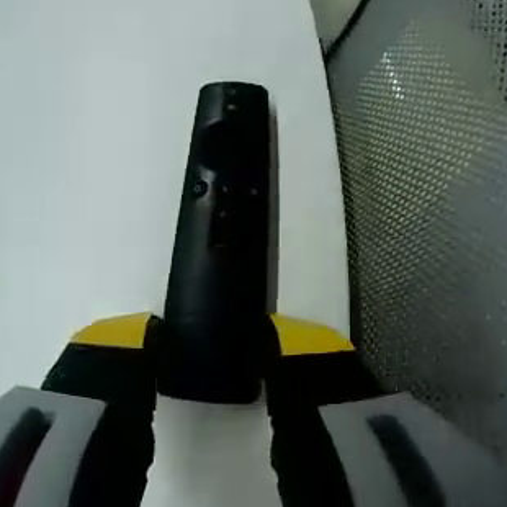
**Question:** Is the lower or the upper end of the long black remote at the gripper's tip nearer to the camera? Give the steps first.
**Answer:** Ends: upper (233, 82); lower (210, 403)
Axis, lower to upper (right, down, forward): x=0.02, y=-0.93, z=0.37
Result: The lower end.

